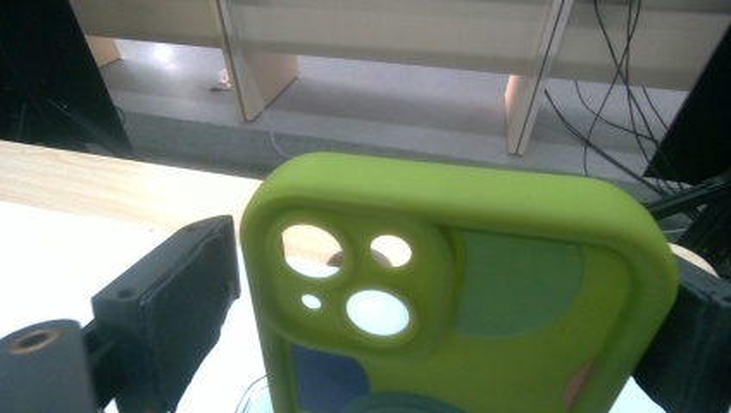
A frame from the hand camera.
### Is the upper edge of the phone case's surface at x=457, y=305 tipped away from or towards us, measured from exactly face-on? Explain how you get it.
Normal (right, down, forward): (-0.16, 0.47, -0.87)
Result: Towards

